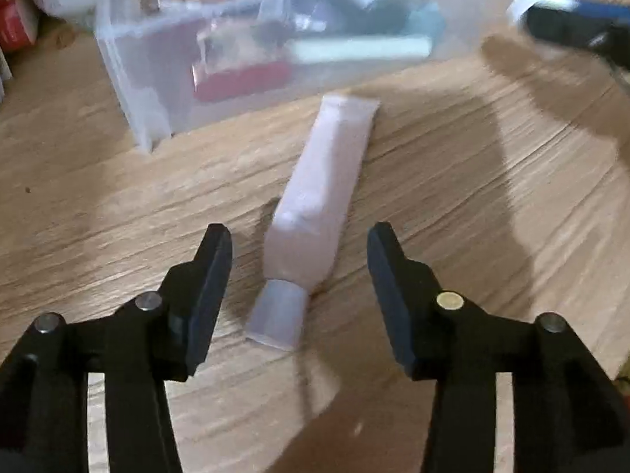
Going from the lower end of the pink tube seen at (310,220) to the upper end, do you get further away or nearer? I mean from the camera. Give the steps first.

Ends: upper (352,91); lower (265,346)
Axis, lower to upper (right, down, forward): x=0.27, y=-0.86, z=0.43
Result: further away

